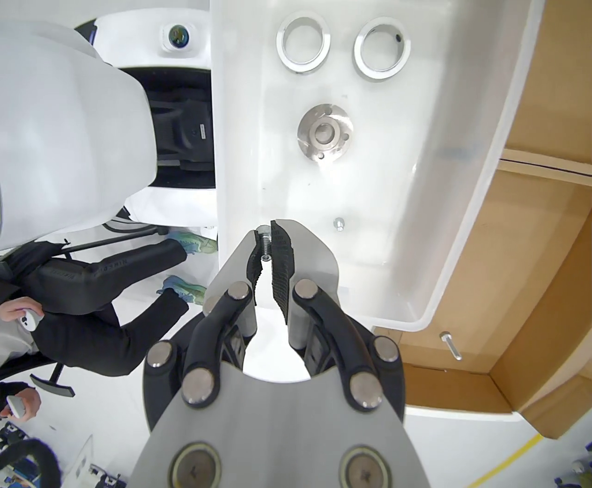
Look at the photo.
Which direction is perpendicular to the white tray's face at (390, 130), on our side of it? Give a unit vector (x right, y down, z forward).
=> (-0.15, 0.45, -0.88)
